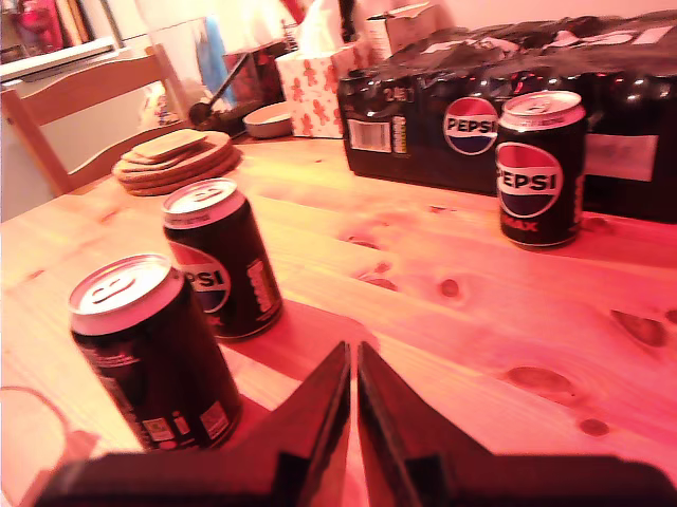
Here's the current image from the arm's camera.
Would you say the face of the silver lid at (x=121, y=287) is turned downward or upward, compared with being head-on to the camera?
up

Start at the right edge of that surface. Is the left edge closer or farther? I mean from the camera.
farther

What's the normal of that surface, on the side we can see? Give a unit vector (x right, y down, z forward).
(-0.20, -0.84, -0.51)

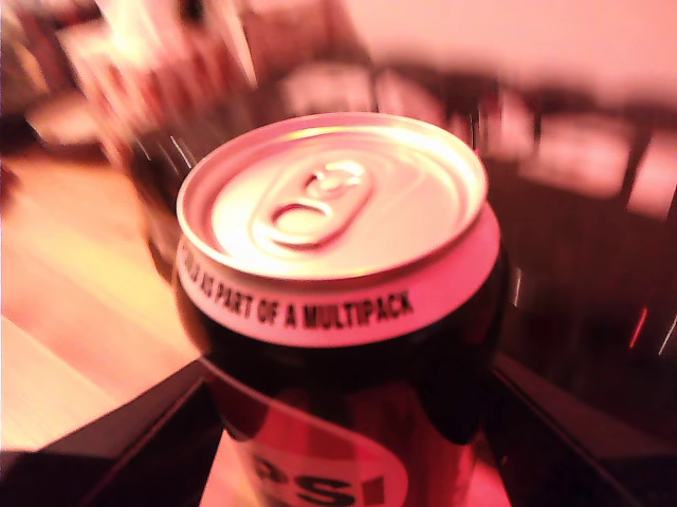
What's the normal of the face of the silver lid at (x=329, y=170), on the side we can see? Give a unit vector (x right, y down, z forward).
(-0.12, -0.71, -0.70)

